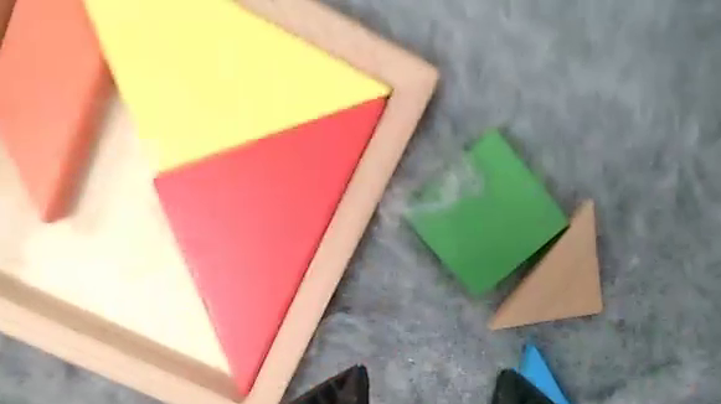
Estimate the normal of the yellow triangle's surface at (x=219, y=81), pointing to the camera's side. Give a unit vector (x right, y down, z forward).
[-0.07, 0.06, -1.00]
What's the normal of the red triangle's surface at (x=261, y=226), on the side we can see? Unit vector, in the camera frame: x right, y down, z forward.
[-0.04, 0.07, -1.00]
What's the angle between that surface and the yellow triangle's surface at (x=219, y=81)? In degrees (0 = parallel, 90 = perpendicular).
2 degrees.
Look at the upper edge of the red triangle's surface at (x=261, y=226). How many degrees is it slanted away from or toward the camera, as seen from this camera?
Toward by 7 degrees.
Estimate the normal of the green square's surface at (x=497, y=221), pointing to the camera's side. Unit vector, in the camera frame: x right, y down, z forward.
[-0.05, 0.08, -1.00]
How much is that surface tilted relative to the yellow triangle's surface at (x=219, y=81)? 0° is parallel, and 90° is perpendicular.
2 degrees.
